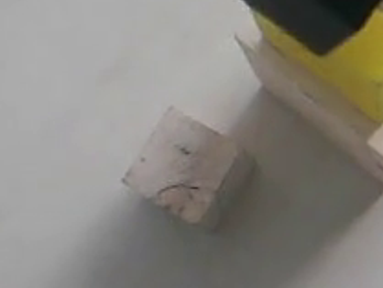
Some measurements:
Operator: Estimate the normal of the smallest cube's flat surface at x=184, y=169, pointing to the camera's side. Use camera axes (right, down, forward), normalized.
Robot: x=-0.21, y=-0.20, z=-0.96
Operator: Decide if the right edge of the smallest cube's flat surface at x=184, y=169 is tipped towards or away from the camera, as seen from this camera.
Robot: Towards the camera.
